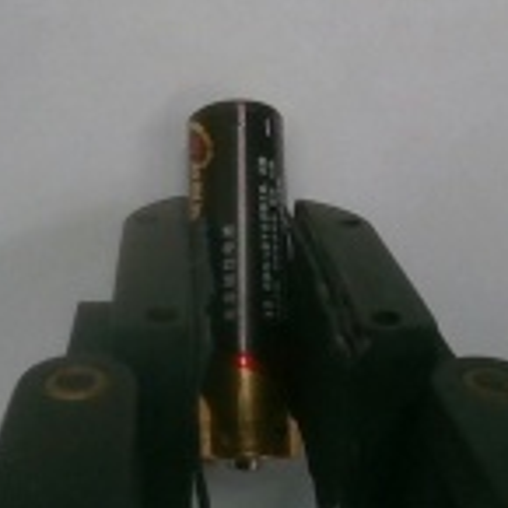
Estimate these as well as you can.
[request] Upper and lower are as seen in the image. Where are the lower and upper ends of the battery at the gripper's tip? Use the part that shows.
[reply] x=252, y=467 and x=234, y=102
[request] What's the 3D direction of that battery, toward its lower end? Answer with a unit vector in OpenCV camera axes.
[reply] [0.05, 0.99, -0.15]
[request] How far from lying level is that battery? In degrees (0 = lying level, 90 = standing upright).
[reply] 4°
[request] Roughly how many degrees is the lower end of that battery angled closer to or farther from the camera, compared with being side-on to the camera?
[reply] 7° closer to the camera
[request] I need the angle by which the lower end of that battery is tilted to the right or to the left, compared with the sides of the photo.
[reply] 3° to the right
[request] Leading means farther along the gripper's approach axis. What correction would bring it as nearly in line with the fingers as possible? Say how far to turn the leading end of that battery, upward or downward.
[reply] turn it 61° downward
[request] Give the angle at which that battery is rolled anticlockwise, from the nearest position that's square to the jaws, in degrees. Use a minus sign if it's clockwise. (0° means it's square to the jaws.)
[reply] 2
